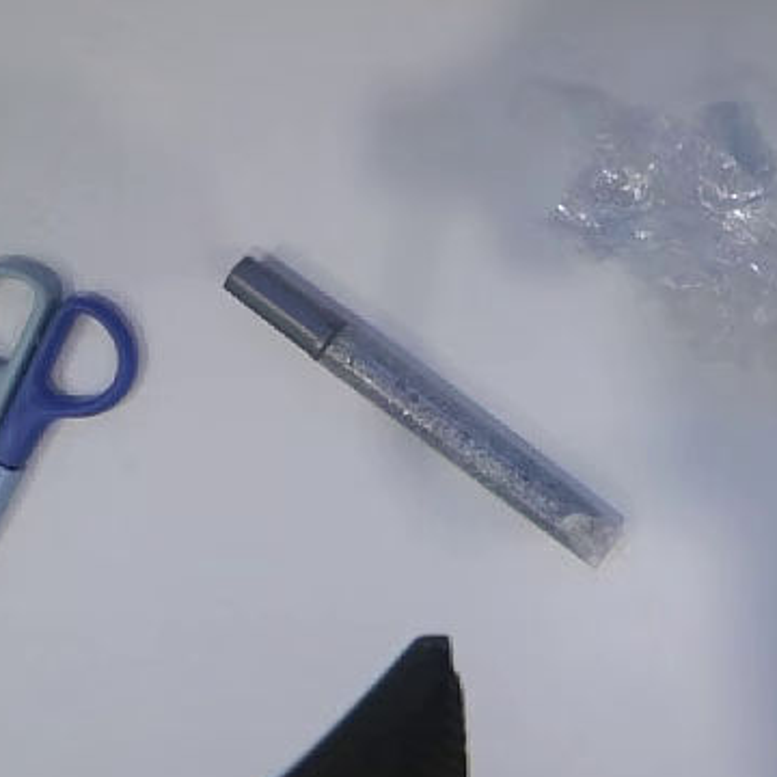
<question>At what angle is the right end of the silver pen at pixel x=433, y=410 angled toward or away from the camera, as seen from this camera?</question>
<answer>Toward by 4 degrees</answer>
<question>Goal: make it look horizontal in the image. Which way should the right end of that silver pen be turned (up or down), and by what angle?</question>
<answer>Turn it up by 36 degrees</answer>
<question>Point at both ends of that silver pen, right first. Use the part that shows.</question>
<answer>x=614, y=544 and x=235, y=265</answer>
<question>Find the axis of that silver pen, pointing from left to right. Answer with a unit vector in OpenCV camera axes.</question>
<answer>x=0.79, y=0.60, z=-0.11</answer>
